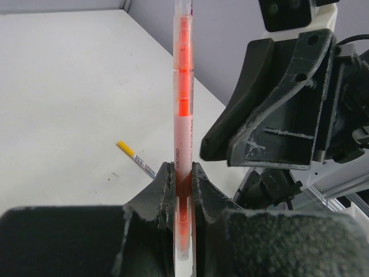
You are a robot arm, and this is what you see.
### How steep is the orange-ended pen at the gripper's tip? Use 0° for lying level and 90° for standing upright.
46 deg

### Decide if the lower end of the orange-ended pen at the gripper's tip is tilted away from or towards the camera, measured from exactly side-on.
Away from the camera

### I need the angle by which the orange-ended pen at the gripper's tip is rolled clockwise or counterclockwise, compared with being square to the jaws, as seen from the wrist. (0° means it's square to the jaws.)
0 deg

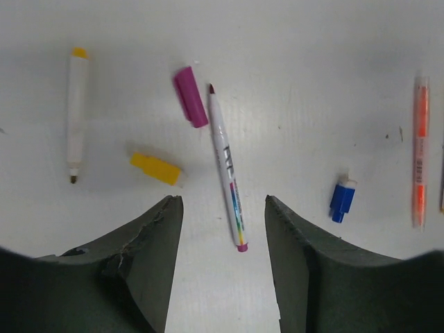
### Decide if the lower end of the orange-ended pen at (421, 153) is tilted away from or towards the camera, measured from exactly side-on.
Away from the camera

